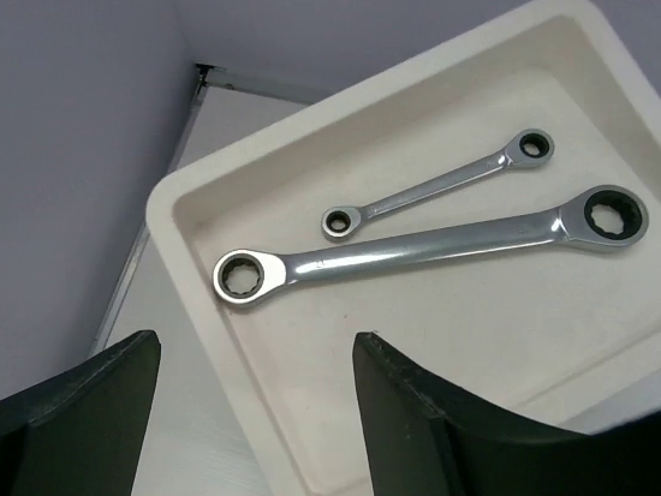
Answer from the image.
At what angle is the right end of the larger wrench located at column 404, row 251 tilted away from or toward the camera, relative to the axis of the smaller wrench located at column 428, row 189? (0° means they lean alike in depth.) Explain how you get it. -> Ends: right column 646, row 211; left column 212, row 283
Axis, left to right (right, down, forward): (0.98, -0.16, 0.07)
Other ends: right column 553, row 141; left column 322, row 230
Other axis, left to right: (0.92, -0.35, 0.16)
Result: 5° toward
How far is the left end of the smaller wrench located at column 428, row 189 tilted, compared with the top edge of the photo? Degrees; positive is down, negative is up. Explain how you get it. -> Ends: left column 322, row 230; right column 553, row 141
Result: 21
